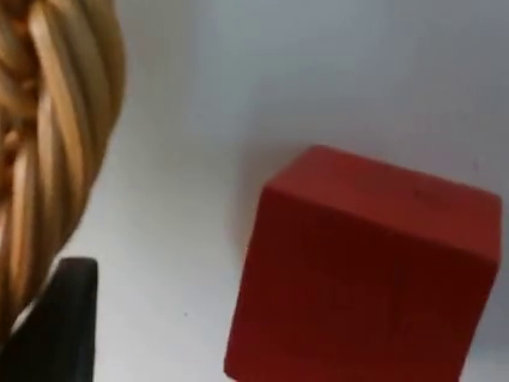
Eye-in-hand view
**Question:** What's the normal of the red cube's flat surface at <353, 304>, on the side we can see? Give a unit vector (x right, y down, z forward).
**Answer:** (-0.29, 0.18, -0.94)

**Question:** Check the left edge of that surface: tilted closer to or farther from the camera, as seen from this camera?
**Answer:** Farther.

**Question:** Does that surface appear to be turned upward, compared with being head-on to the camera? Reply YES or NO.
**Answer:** NO

